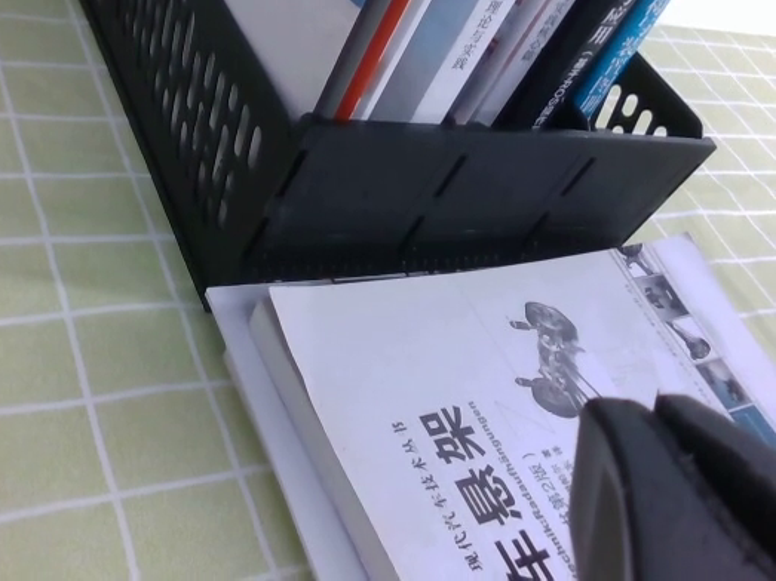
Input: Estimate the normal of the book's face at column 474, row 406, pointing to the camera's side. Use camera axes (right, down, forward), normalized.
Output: x=0.43, y=-0.62, z=-0.66
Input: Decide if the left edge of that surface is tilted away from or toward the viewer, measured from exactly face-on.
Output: Toward.
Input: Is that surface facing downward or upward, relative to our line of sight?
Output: Up.
